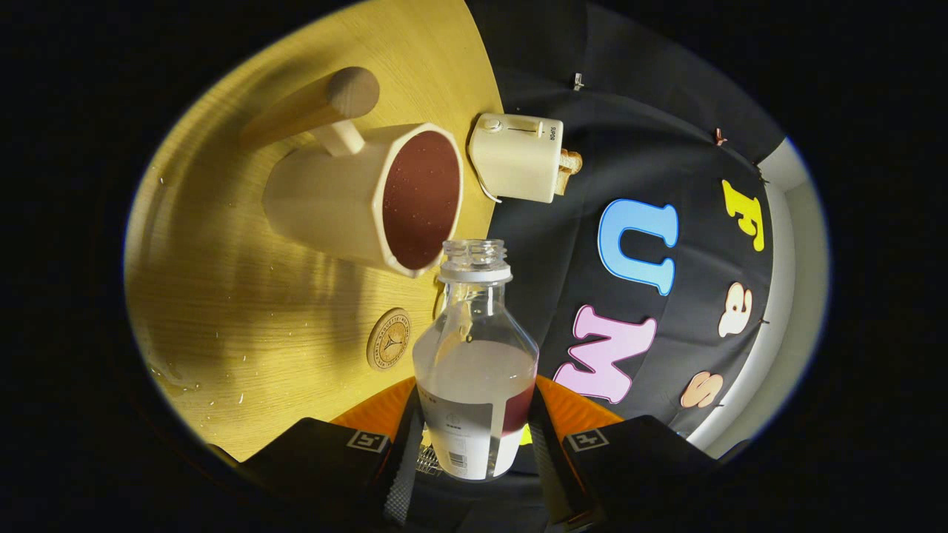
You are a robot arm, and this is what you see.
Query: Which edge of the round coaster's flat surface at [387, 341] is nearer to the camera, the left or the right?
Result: Left.
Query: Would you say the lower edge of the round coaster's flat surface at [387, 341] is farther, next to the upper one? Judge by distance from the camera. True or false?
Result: True.
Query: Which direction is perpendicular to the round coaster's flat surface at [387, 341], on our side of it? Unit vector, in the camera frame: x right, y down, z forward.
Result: x=0.94, y=0.12, z=-0.31
